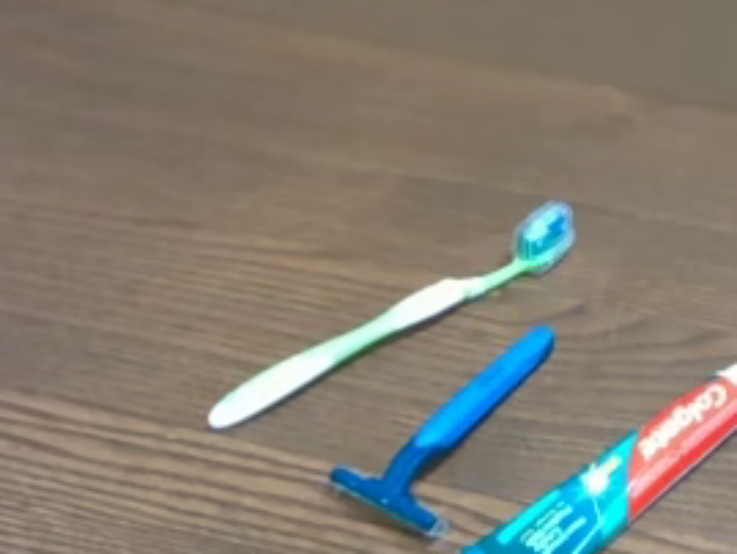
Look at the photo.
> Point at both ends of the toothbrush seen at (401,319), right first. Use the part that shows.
(582,230) and (205,417)
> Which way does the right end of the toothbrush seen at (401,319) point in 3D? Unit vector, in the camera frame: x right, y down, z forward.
x=0.80, y=-0.37, z=0.48
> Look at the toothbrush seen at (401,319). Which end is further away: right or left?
the right end
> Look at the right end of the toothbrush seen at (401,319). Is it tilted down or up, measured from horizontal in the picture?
up
